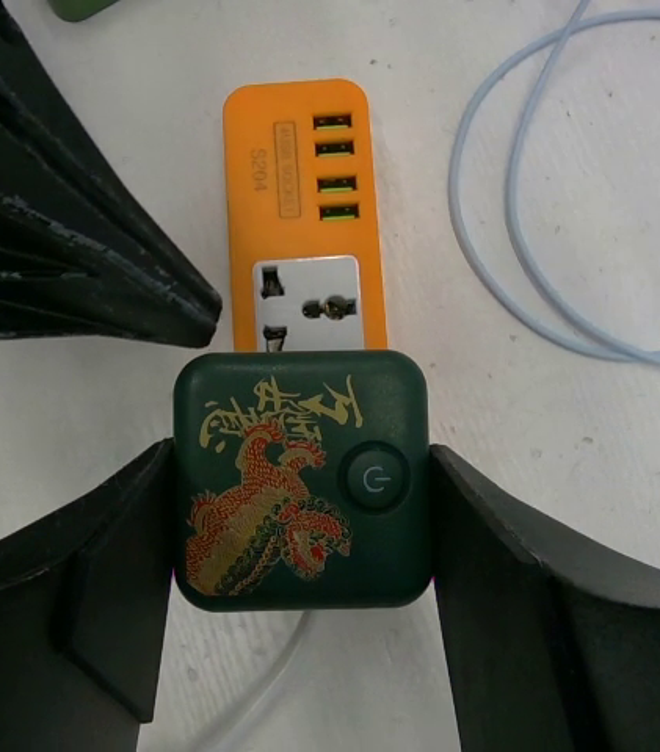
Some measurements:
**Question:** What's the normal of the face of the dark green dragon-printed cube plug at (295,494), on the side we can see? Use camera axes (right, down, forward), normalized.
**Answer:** [0.03, -0.13, -0.99]

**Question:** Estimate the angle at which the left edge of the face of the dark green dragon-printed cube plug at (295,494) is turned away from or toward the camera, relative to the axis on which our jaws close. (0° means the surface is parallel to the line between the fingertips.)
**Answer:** 0 degrees.

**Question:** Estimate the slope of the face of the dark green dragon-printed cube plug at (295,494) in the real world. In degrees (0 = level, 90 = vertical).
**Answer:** 2 degrees.

